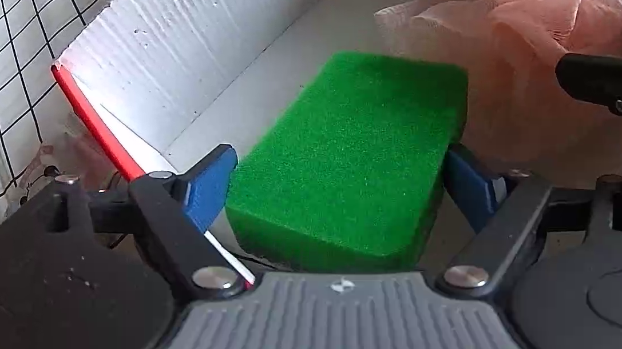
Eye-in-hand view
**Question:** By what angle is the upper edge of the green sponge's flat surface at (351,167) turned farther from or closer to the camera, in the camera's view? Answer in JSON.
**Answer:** {"direction": "farther", "degrees": 36}

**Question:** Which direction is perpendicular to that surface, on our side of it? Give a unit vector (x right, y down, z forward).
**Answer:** [-0.14, -0.57, -0.81]

